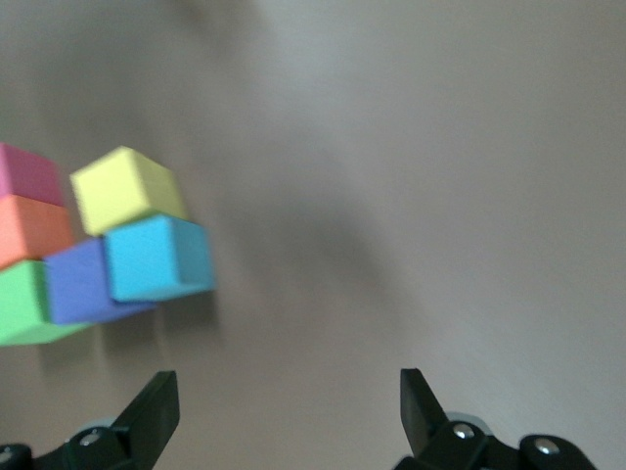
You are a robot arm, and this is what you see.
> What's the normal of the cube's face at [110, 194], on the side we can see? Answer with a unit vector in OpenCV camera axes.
[-0.24, -0.19, -0.95]
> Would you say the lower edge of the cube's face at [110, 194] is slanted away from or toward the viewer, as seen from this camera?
Toward the viewer
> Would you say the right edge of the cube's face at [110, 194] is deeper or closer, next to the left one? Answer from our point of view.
Closer
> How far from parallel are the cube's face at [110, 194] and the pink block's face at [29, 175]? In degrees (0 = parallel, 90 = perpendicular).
89 degrees
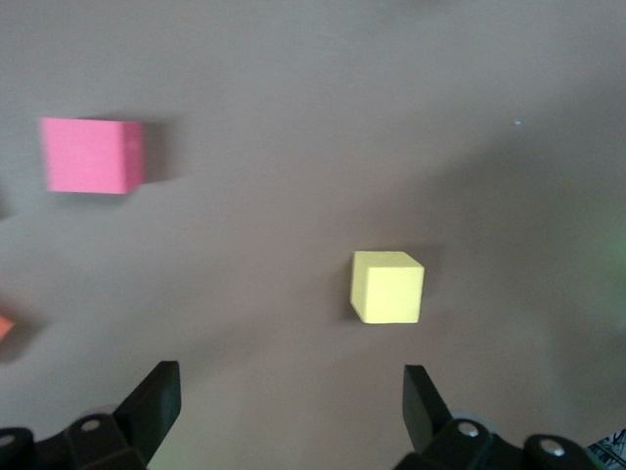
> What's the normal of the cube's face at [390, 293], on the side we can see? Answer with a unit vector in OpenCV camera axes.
[0.12, 0.20, -0.97]
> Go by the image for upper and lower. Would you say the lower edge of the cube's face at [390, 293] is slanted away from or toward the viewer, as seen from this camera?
Away from the viewer
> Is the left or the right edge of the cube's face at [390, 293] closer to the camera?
The left edge
